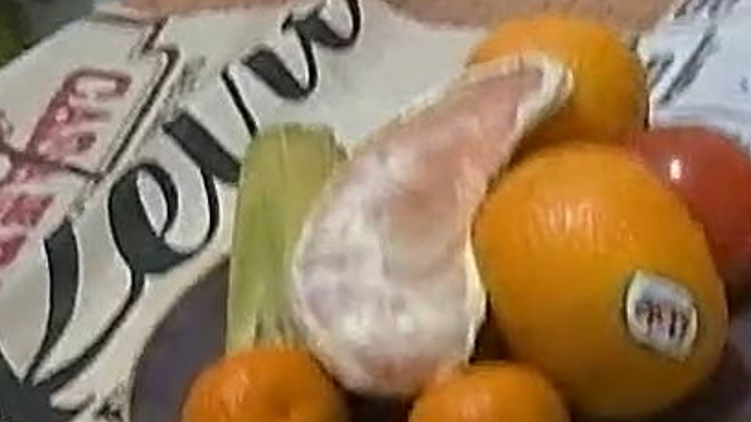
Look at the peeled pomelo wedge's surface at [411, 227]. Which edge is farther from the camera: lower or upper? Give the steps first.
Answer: Normal (right, down, forward): [-0.14, -0.68, -0.72]
Result: Upper
